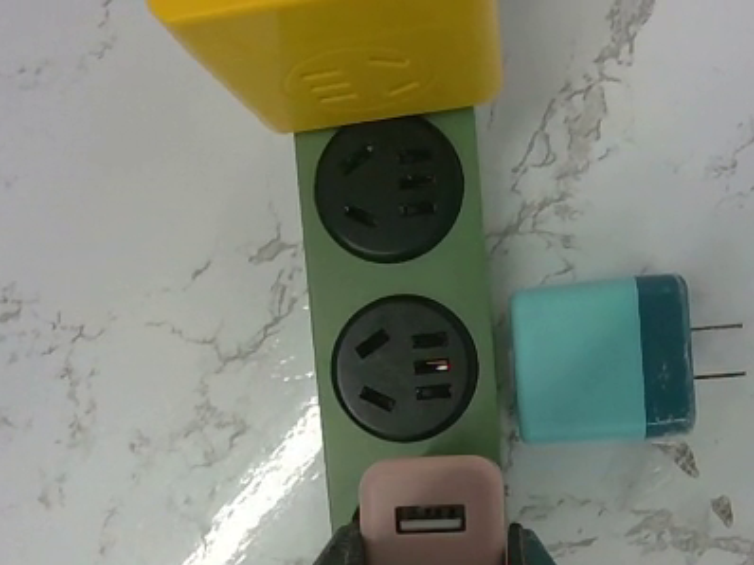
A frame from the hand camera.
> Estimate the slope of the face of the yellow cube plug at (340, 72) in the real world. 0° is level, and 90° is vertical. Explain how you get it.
Normal (right, down, forward): [0.11, 0.98, -0.17]
Up: [-0.15, -0.14, -0.98]
Result: 90 deg
